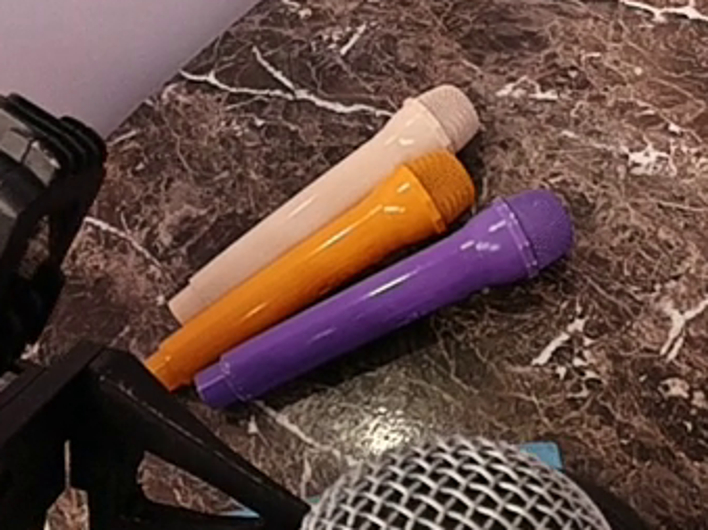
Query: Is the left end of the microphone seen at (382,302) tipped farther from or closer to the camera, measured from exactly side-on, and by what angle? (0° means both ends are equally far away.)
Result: 6 degrees farther from the camera
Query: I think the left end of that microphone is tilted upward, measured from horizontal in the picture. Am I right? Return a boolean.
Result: False
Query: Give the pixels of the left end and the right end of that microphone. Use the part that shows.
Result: (199,394) and (566,210)
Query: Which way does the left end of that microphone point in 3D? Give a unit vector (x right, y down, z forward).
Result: [-0.89, 0.45, 0.11]
